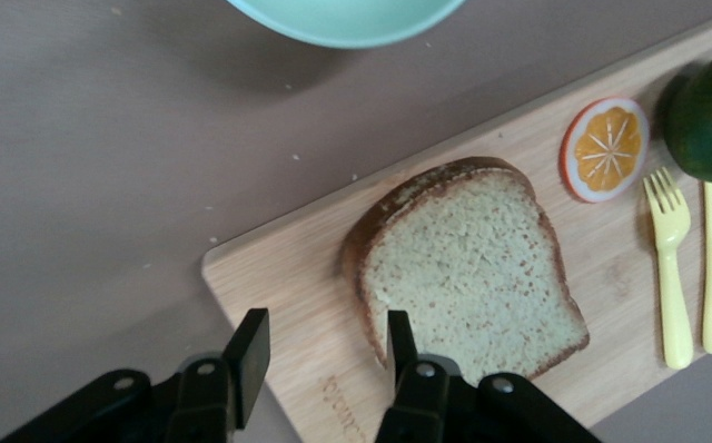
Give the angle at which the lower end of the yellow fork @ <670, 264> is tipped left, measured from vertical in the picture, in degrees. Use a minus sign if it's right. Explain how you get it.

Ends: lower <678, 368>; upper <664, 167>
Result: -4

